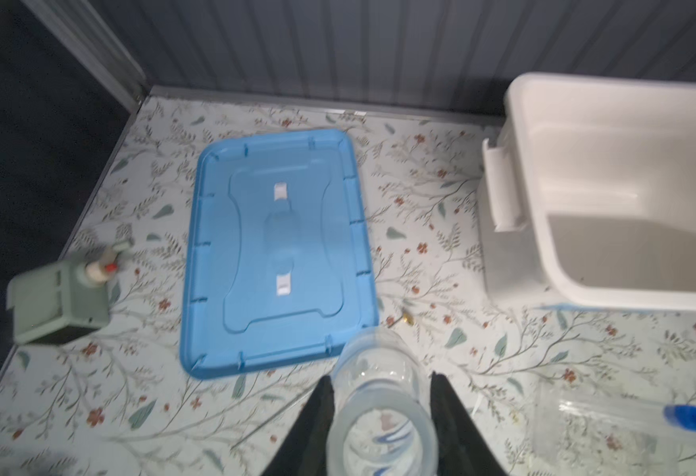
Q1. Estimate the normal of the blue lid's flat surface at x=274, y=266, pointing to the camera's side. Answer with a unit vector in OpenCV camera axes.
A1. [-0.06, -0.38, -0.92]

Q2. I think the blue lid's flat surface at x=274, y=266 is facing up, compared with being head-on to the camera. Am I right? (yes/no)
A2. yes

